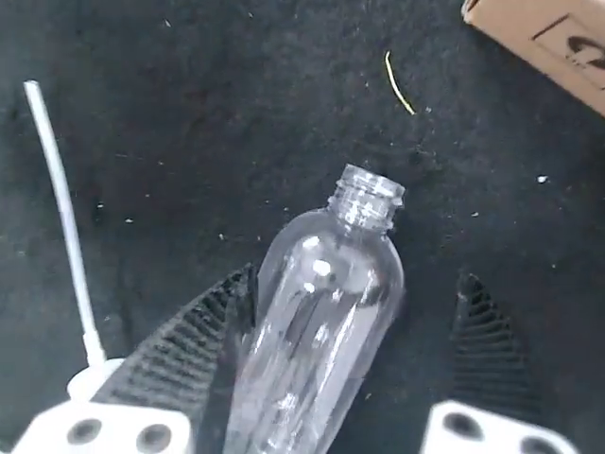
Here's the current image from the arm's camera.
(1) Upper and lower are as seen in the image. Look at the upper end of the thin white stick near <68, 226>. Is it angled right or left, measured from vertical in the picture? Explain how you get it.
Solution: Ends: upper <37, 80>; lower <97, 364>
Result: Left.
